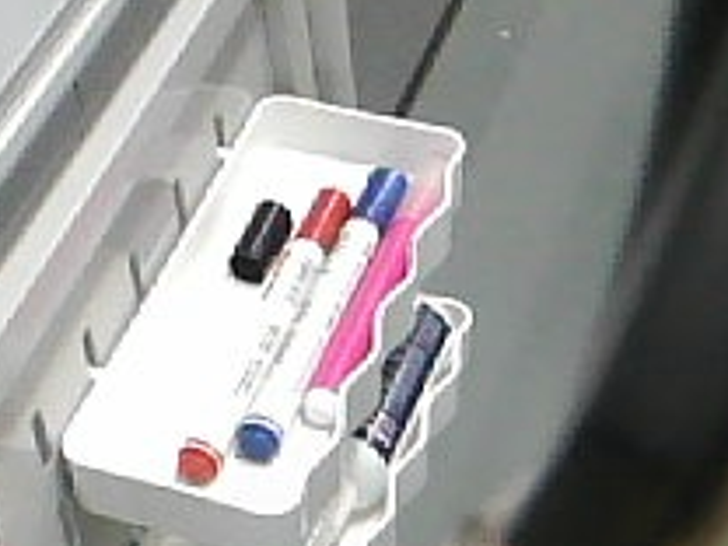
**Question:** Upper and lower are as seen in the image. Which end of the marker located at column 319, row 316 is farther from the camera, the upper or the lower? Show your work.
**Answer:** Ends: upper column 394, row 169; lower column 247, row 458
Axis, lower to upper (right, down, forward): (0.33, -0.66, 0.68)
Result: Upper.

